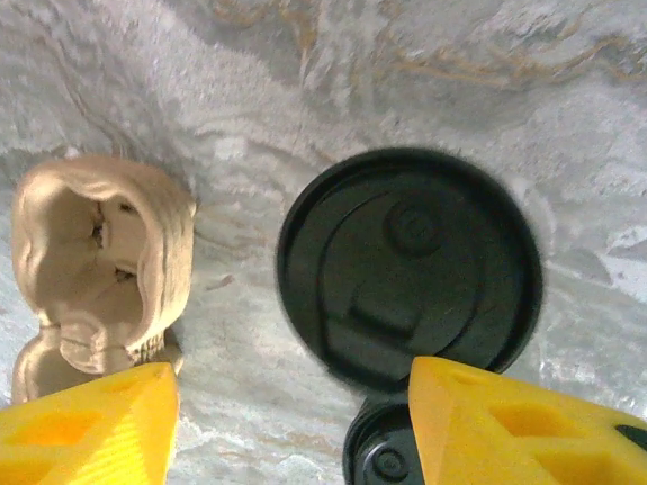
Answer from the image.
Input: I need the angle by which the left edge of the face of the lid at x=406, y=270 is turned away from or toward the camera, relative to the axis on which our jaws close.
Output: 20° away
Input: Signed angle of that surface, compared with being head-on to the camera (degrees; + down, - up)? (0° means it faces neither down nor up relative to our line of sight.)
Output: 14
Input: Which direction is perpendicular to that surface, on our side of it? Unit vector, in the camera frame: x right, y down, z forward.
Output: [-0.27, 0.18, -0.95]
